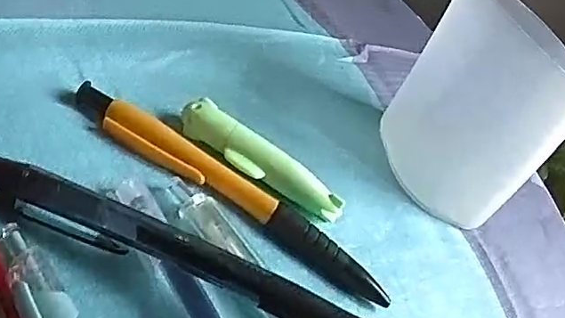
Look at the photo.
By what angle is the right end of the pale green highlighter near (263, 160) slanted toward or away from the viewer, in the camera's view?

Away from the viewer by 2°

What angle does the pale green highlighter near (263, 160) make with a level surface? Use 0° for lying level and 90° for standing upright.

1°

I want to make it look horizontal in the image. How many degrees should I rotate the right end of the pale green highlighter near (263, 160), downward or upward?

Turn it upward by 35°

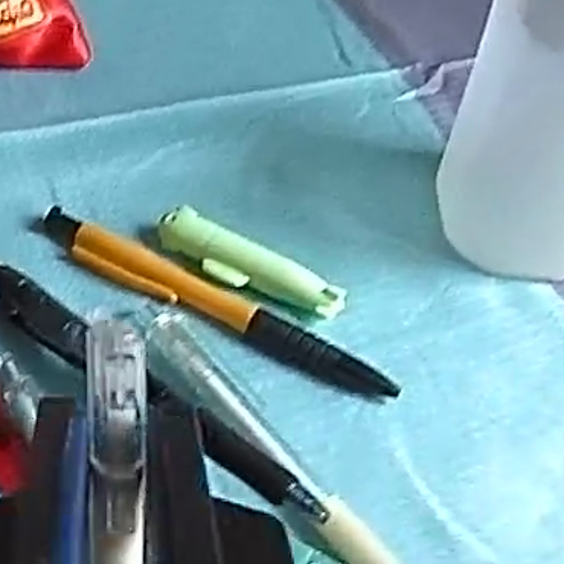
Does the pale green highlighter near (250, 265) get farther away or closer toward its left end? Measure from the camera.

Farther away

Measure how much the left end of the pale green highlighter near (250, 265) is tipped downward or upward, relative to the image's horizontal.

Upward by 24°

